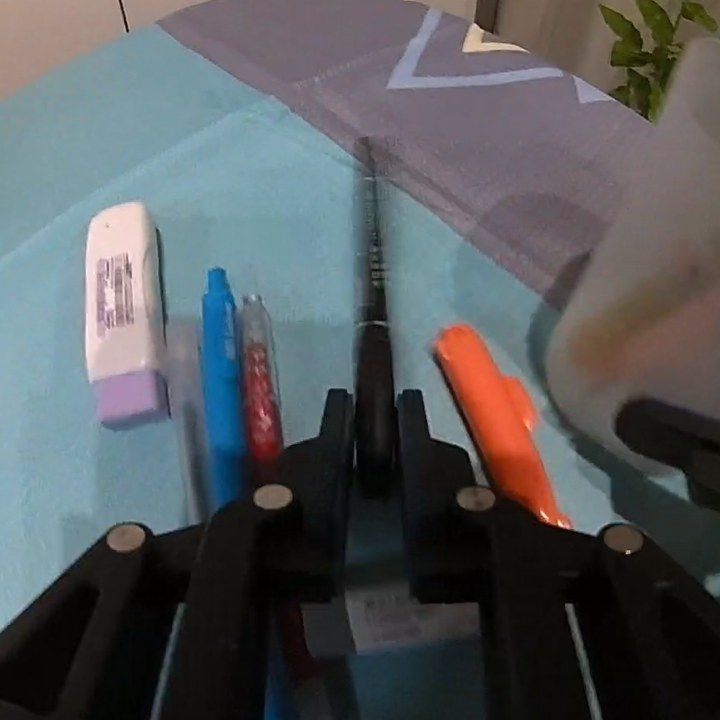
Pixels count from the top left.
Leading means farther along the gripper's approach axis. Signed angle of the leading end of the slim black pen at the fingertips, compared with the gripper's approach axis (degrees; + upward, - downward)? 33
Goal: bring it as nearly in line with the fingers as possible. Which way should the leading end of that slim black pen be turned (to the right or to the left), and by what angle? turn it 1 deg to the right
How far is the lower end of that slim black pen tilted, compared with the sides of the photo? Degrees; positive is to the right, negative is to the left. 1
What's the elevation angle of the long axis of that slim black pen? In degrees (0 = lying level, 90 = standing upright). 6 deg
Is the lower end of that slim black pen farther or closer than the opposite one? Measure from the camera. closer
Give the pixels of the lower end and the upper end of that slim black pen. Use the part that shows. <376, 497> and <370, 137>
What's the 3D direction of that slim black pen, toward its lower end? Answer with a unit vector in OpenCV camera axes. [0.00, 0.84, -0.55]
